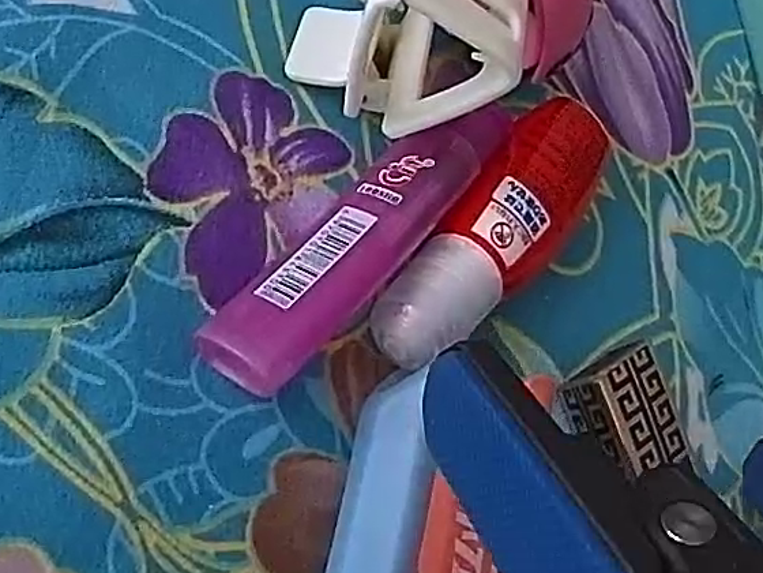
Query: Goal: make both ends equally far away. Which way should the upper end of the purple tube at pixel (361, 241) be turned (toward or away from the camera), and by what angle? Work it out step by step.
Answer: Ends: upper (490, 95); lower (223, 380)
Axis, lower to upper (right, down, forward): x=0.59, y=-0.65, z=0.48
Result: Turn it 31° toward the camera
